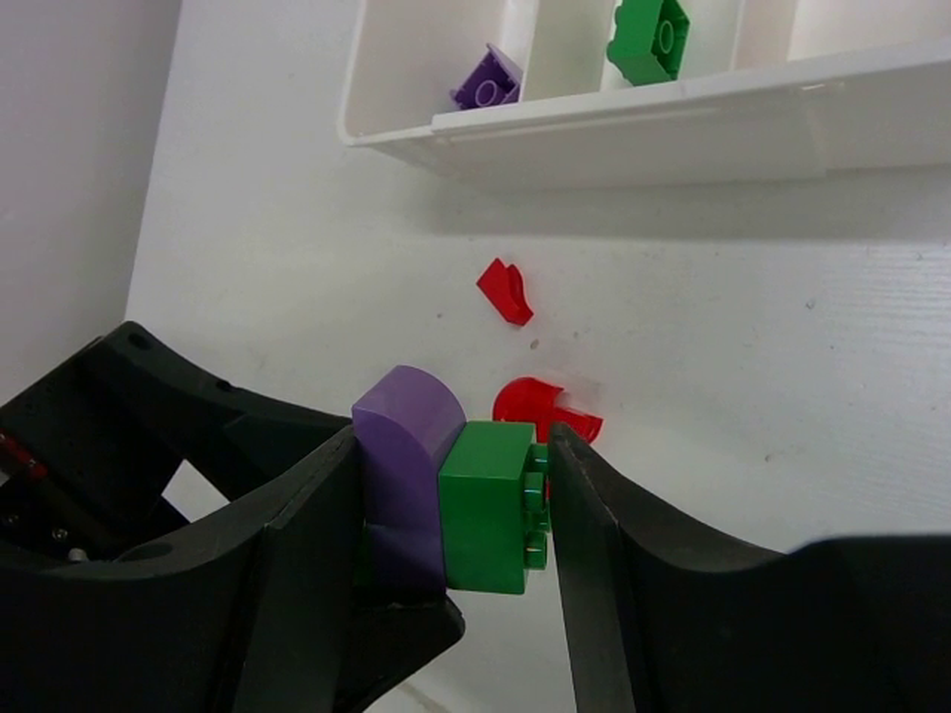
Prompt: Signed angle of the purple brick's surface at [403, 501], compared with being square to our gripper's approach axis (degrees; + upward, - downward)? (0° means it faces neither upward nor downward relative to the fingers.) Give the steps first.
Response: Normal (right, down, forward): x=-0.22, y=0.26, z=-0.94
Fingers: x=0.00, y=-0.76, z=0.65
Result: 35

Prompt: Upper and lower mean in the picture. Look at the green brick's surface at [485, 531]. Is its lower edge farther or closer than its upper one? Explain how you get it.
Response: Normal (right, down, forward): x=-0.22, y=0.25, z=-0.94
Result: Farther

